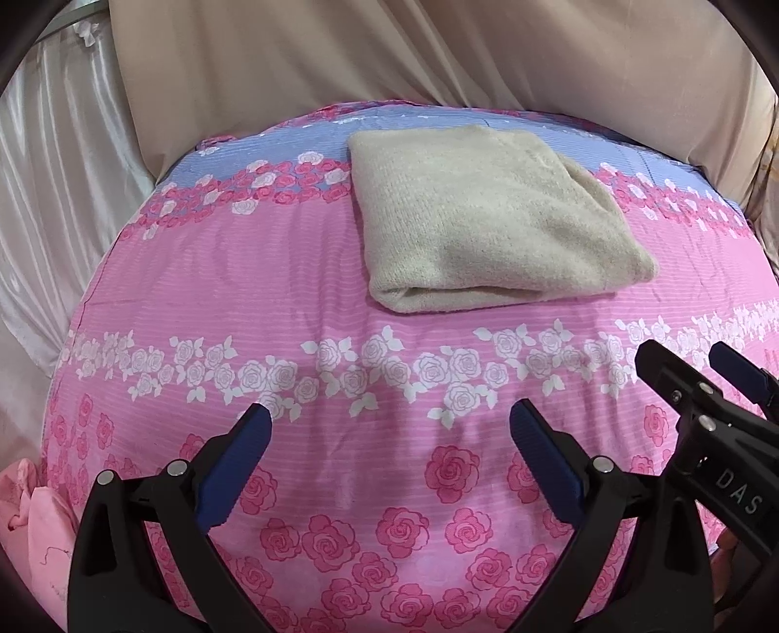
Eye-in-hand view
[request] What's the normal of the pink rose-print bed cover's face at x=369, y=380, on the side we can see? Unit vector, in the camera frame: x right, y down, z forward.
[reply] [-0.05, -0.51, -0.86]
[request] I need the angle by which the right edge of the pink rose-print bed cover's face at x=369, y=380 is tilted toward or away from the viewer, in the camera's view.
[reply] 7° toward.
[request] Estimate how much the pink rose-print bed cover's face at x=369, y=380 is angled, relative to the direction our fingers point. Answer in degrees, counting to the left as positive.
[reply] 5
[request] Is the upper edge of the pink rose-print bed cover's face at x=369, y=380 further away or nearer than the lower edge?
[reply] Further away.
